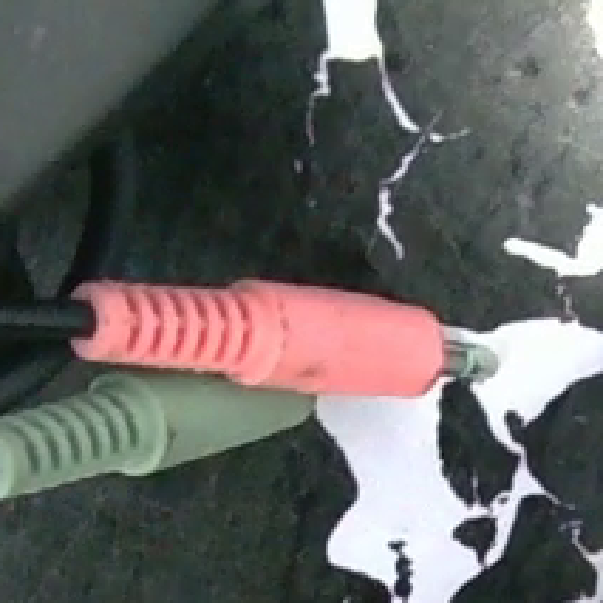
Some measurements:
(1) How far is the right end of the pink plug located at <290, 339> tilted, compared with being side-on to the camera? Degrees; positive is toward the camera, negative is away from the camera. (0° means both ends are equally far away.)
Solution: -37
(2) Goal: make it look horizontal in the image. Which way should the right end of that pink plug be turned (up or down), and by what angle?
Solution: Turn it 6° up
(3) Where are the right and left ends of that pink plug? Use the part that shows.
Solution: <488, 362> and <74, 315>
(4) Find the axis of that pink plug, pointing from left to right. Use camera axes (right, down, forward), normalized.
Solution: [0.80, 0.09, 0.59]
